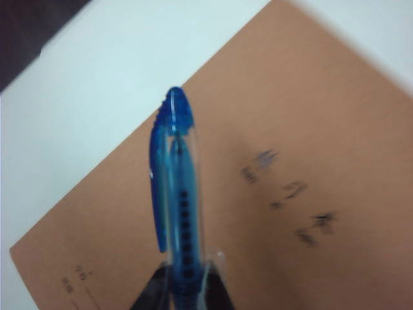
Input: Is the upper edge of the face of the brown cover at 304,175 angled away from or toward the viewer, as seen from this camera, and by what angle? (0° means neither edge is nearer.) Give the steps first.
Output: Normal (right, down, forward): [-0.26, -0.16, -0.95]
Result: 6 degrees away from the viewer.
